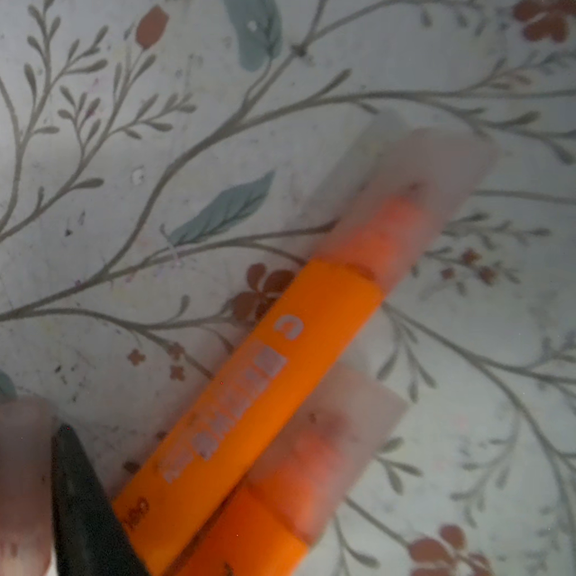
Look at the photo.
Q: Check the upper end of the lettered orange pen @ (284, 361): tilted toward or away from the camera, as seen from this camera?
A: Away from the camera
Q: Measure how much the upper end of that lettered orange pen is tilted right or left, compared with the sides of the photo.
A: 39 degrees right
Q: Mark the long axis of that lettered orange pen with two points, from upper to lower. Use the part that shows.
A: (464, 135) and (134, 550)
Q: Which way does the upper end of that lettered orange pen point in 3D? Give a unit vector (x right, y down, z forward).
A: [0.56, -0.79, 0.24]
